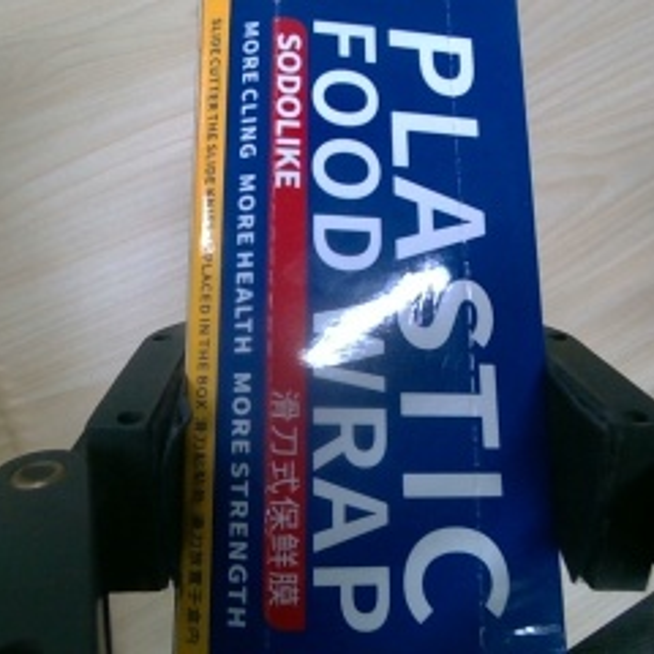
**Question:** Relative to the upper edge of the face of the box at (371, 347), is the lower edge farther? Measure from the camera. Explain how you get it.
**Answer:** Normal (right, down, forward): [0.16, -0.21, -0.96]
Result: No.

